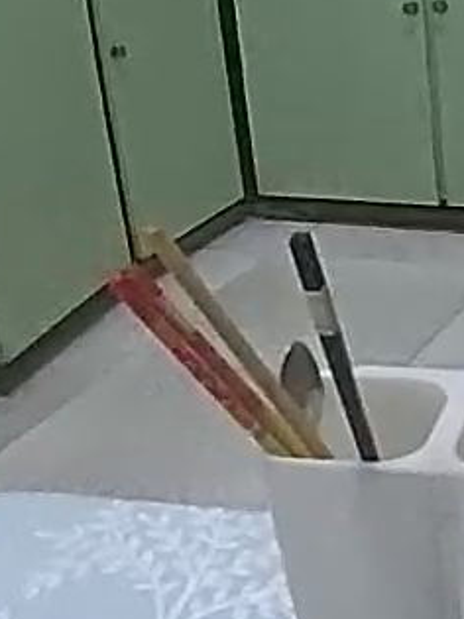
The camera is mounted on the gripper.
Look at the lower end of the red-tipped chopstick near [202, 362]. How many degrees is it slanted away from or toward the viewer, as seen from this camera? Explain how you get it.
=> Ends: lower [288, 454]; upper [117, 270]
Axis, upper to lower (right, down, forward): (0.57, 0.65, 0.50)
Result: 31° away from the viewer.
